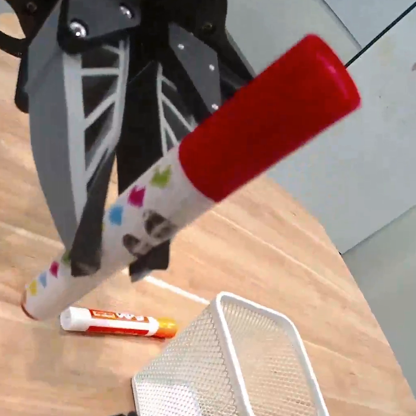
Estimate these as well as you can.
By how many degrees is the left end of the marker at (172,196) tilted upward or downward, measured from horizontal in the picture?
40° down
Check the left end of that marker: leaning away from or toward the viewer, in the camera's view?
away
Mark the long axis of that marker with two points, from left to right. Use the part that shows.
(30,318) and (339,60)
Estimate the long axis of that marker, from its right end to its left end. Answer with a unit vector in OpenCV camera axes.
x=-0.69, y=0.50, z=0.52
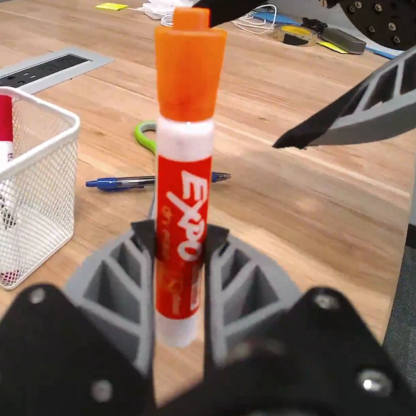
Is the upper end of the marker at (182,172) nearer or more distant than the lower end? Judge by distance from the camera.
nearer
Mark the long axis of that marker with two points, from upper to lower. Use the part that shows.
(190,7) and (174,346)
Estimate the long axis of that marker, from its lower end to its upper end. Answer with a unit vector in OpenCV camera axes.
x=0.08, y=-0.81, z=-0.58
